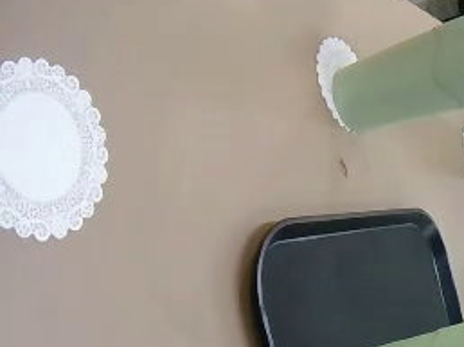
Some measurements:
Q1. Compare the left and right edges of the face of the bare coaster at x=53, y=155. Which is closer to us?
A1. the left edge

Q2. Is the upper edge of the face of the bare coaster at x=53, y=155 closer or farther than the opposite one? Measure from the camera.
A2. farther

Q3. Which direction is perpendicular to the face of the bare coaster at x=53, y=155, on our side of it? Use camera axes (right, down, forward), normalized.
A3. x=0.76, y=-0.26, z=-0.59

